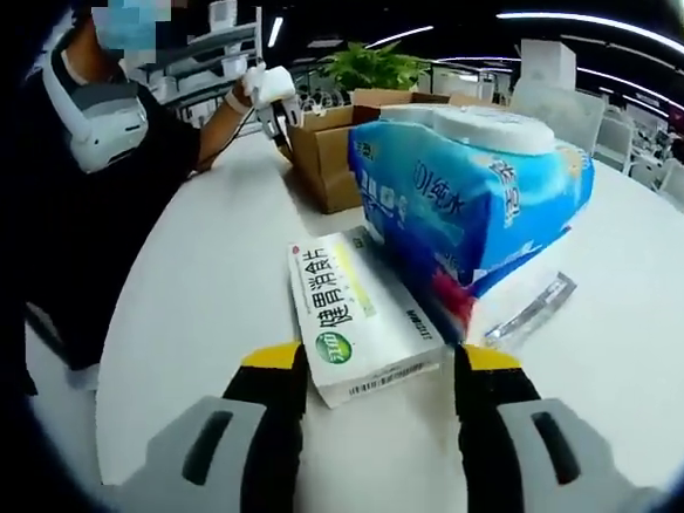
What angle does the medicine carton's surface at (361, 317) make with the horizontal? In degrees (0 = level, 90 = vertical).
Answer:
1 deg.
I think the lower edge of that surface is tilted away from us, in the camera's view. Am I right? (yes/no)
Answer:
No.
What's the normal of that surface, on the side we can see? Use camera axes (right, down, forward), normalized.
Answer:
(-0.12, -0.78, -0.61)
